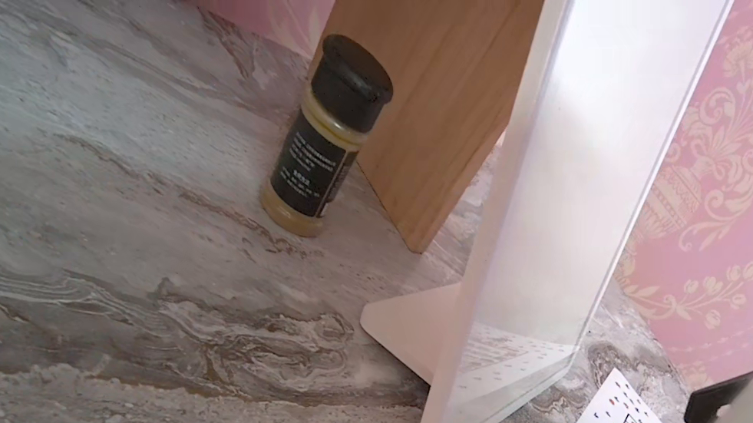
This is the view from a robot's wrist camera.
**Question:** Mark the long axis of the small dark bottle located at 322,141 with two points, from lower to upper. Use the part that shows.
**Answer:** 282,226 and 366,50

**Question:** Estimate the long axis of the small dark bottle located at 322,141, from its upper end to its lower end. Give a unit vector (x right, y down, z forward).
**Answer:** [-0.51, 0.74, 0.44]

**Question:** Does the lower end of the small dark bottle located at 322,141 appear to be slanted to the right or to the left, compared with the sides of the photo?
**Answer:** Left.

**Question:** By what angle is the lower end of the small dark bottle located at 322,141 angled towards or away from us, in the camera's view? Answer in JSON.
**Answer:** {"direction": "away", "degrees": 24}

